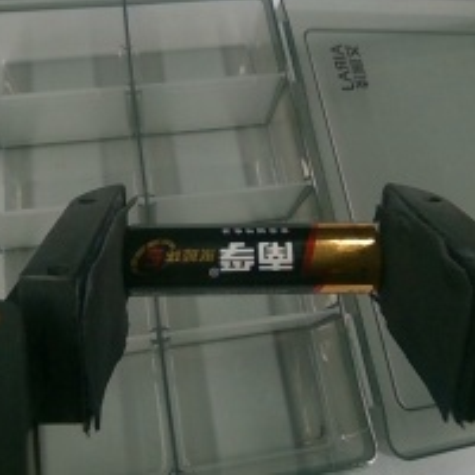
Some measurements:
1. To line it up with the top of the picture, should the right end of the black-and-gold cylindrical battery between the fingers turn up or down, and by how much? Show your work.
Ends: right (379,258); left (124,261)
Result: Turn it down by 1 deg.
